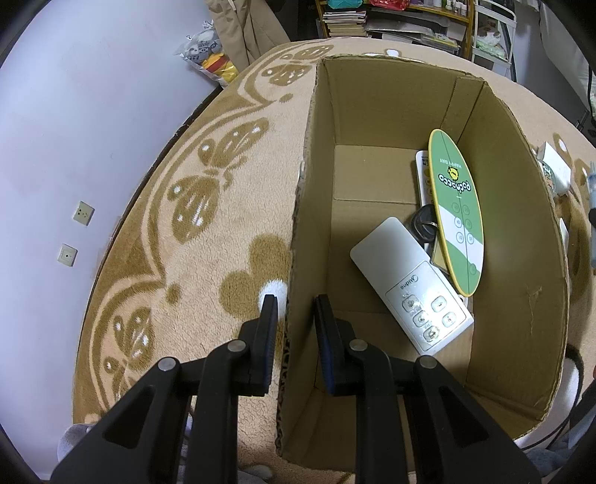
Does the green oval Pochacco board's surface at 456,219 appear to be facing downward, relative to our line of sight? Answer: no
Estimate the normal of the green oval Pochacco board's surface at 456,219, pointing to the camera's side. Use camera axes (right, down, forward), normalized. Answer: x=-0.03, y=-0.21, z=-0.98
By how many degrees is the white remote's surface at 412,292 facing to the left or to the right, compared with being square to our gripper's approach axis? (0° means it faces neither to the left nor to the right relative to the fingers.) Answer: 29° to the left
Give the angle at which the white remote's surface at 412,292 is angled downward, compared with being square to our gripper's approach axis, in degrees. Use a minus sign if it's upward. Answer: -28
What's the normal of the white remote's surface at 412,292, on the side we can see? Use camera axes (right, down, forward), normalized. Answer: x=-0.42, y=-0.20, z=-0.89
